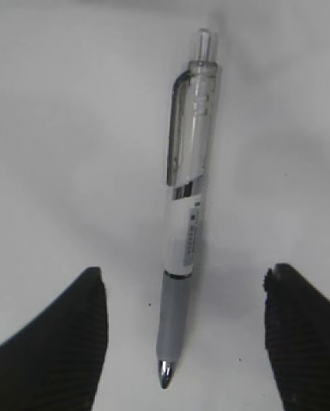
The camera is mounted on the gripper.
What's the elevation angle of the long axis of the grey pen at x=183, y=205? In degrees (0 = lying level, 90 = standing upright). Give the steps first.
Ends: upper x=201, y=29; lower x=165, y=388
Axis, lower to upper (right, down, forward): [0.09, -0.96, -0.27]
Up: [-0.15, 0.27, -0.95]
Result: 1°.

